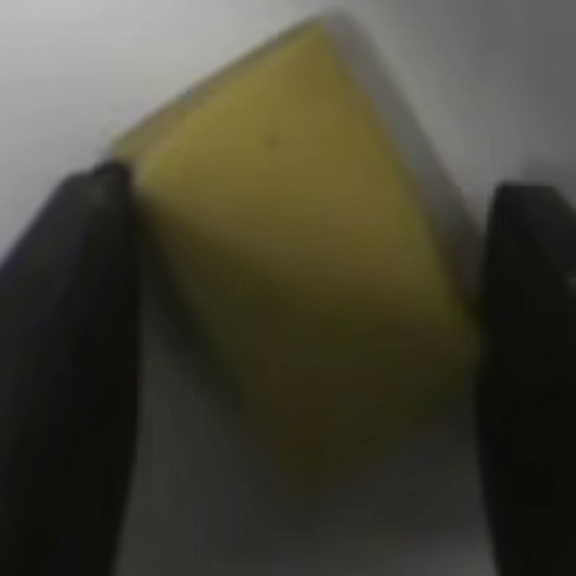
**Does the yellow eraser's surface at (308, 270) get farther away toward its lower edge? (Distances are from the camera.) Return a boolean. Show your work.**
Normal (right, down, forward): x=0.02, y=0.24, z=-0.97
Result: True

